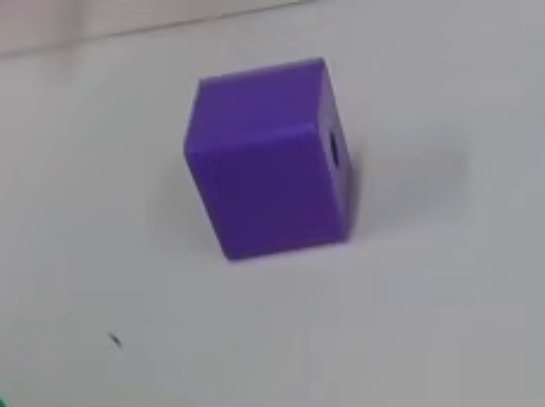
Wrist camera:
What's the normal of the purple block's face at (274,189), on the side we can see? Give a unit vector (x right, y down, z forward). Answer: [-0.07, 0.52, -0.85]
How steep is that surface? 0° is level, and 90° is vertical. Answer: 87°.
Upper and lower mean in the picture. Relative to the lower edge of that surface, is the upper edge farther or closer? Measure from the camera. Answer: Closer.
